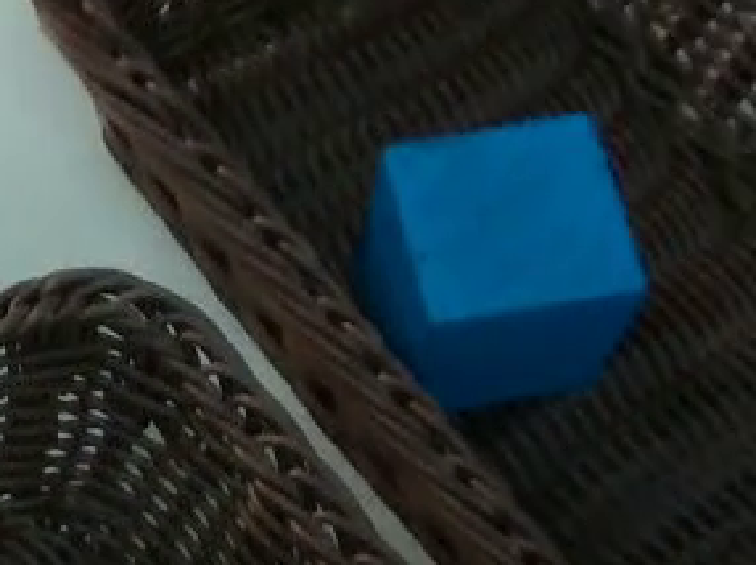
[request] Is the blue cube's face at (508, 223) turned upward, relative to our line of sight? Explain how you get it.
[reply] Normal (right, down, forward): x=0.15, y=-0.51, z=-0.85
Result: yes
